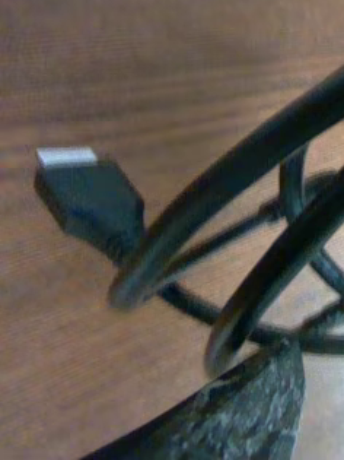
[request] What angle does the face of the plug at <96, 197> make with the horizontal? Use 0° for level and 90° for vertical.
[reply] 33°.
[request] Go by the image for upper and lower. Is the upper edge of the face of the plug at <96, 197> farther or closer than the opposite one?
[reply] Farther.
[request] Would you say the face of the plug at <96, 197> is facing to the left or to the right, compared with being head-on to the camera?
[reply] Right.
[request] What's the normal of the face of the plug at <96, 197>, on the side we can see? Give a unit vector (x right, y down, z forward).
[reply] [0.27, -0.63, -0.73]
